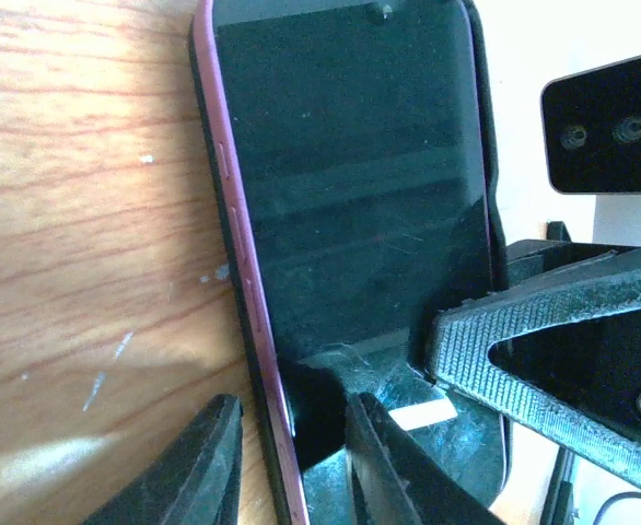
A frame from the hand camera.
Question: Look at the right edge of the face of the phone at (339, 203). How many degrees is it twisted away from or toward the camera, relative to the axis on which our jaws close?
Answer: 26° away from the camera

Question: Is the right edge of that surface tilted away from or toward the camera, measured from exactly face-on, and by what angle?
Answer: 32° away from the camera

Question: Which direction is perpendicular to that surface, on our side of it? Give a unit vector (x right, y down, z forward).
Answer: [0.49, 0.12, -0.86]

